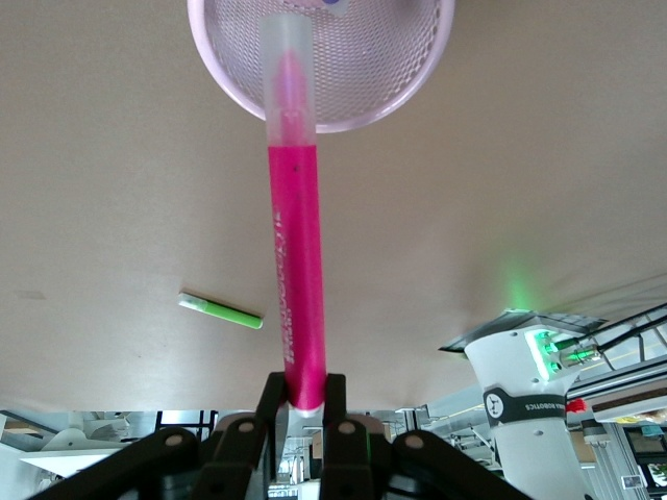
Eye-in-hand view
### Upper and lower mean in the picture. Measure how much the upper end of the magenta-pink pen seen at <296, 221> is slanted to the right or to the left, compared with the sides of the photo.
Left by 3 degrees

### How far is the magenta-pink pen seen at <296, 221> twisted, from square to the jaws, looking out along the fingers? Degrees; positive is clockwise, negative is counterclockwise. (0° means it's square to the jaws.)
-1

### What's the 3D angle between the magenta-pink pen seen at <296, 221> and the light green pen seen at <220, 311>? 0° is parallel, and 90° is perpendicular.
56 degrees

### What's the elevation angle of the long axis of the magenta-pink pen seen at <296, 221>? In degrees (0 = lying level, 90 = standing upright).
39 degrees

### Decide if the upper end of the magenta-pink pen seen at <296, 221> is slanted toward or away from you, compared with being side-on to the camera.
Toward

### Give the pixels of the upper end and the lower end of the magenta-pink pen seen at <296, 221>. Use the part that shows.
<285, 14> and <307, 413>

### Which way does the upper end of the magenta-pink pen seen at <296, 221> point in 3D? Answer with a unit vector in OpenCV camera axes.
[-0.02, -0.94, -0.33]

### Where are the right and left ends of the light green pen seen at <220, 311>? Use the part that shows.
<262, 324> and <177, 298>

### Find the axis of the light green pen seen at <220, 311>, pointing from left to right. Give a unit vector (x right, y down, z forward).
[0.68, 0.36, 0.63]

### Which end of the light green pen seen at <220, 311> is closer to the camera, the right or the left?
Left

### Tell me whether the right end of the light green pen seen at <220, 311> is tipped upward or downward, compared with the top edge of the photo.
Down

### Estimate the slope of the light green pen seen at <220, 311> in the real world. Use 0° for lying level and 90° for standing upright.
0 degrees

